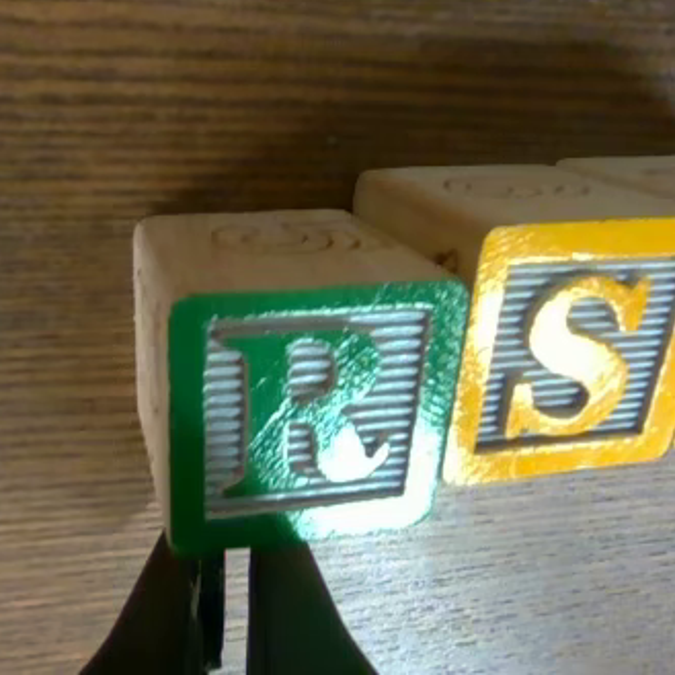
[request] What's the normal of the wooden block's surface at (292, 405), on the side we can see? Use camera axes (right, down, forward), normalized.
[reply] x=0.33, y=0.36, z=-0.87
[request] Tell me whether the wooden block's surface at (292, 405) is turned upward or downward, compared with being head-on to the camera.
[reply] downward
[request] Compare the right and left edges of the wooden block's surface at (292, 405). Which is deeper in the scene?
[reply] the right edge
